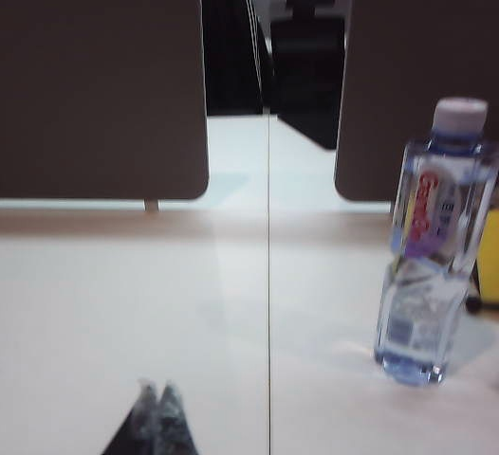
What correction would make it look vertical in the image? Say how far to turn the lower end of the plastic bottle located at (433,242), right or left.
turn it right by 12°
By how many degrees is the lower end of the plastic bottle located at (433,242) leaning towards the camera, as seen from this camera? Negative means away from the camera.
-30
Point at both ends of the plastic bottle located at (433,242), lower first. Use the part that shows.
(404,382) and (462,98)
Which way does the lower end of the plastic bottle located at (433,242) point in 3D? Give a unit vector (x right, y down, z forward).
x=0.01, y=0.89, z=0.46
